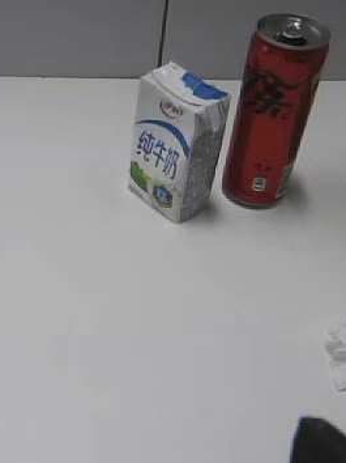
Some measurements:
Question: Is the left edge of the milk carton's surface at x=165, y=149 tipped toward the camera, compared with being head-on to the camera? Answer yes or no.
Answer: No

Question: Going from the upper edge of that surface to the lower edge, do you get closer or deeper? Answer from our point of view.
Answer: Deeper

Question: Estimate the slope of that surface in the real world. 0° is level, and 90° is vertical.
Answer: 89 degrees

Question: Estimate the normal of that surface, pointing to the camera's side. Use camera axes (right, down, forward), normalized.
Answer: [-0.70, 0.40, -0.59]

